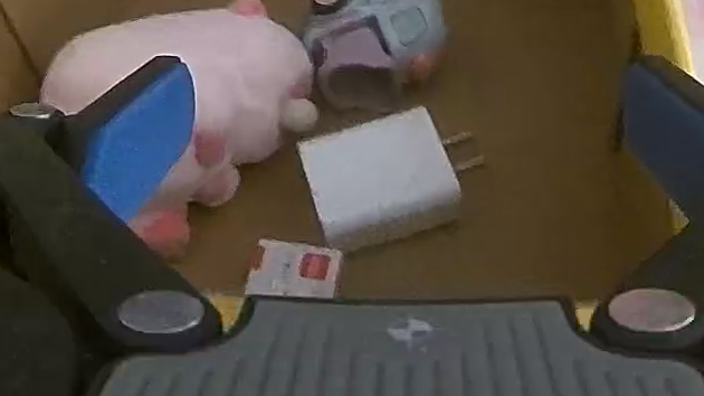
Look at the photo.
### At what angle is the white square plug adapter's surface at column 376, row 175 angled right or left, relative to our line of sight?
7° left

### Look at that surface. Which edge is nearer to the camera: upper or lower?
lower

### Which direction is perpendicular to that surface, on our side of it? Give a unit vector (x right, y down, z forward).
(-0.13, -0.44, -0.89)

